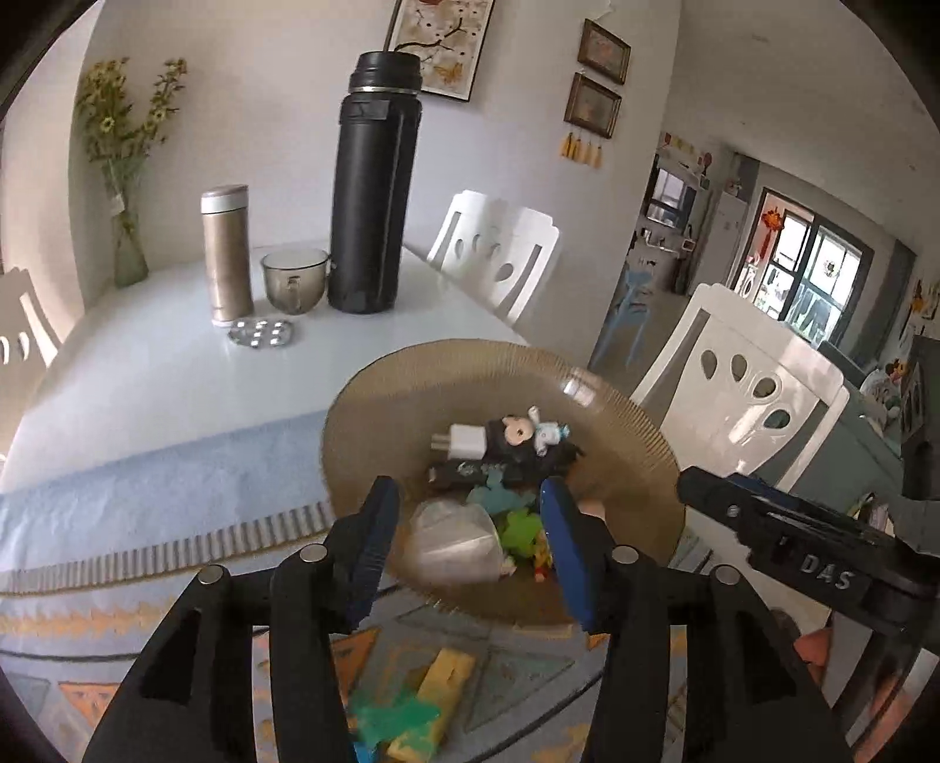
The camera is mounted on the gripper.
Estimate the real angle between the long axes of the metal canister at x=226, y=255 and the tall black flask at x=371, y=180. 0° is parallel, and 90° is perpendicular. 2°
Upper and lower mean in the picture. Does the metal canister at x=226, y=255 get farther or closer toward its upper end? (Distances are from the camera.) closer
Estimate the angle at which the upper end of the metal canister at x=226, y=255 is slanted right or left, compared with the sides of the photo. left by 4°
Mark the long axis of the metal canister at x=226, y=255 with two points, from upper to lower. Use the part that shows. x=224, y=186 and x=234, y=324
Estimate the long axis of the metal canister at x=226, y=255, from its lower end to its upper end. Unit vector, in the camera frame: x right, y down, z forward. (0.18, -0.80, -0.57)
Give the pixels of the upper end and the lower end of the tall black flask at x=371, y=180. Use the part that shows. x=396, y=52 and x=358, y=313
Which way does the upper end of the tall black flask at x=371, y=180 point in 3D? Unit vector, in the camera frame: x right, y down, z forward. (0.19, -0.82, -0.53)
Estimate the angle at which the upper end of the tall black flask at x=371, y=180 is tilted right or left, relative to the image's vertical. right by 8°
